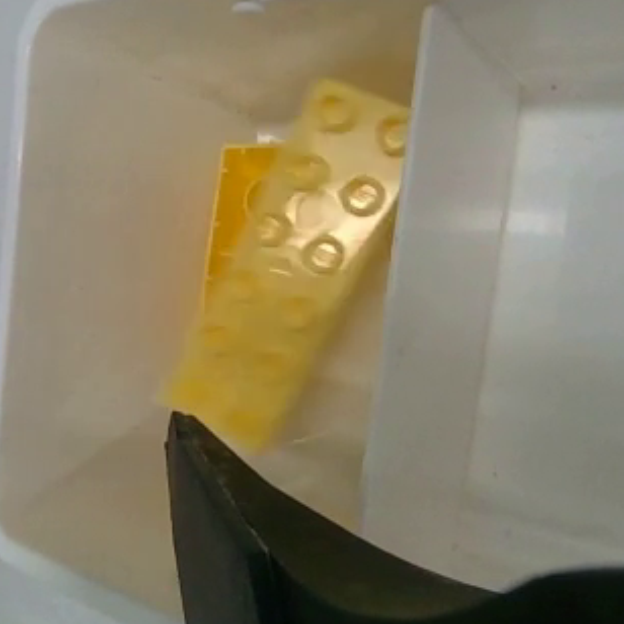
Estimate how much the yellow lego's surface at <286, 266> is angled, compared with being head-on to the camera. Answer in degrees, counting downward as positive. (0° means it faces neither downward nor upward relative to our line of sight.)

-3

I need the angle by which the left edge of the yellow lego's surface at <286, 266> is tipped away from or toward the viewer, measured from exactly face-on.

28° away.

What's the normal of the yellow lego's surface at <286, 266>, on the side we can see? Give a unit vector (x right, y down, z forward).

[-0.44, 0.00, -0.90]

